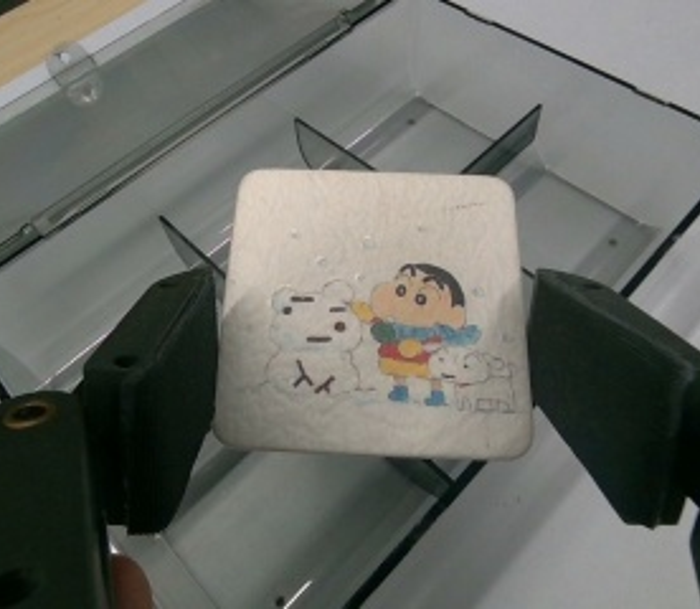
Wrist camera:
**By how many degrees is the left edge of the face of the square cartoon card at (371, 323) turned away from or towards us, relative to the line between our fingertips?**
away from us by 1 degree

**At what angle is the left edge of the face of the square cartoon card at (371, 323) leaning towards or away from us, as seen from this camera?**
towards us by 3 degrees

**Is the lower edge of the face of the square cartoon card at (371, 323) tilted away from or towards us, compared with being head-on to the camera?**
towards us

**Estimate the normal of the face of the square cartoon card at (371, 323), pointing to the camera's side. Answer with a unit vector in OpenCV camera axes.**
x=0.01, y=-0.36, z=-0.93

